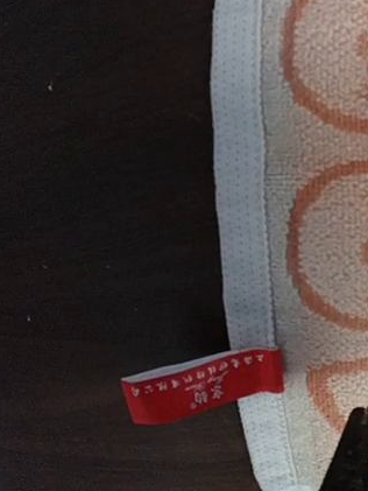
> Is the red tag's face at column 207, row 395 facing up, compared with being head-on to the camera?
no
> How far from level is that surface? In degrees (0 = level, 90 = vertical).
35°
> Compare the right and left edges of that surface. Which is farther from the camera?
the right edge
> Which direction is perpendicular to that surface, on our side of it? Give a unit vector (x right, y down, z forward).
[0.23, 0.15, -0.96]
